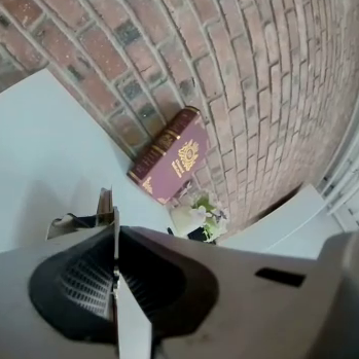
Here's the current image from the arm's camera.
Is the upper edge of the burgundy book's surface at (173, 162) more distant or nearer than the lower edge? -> Nearer
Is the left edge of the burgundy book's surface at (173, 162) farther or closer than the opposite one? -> Closer
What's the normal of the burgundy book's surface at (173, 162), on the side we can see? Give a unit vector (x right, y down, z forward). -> [0.73, 0.50, -0.47]
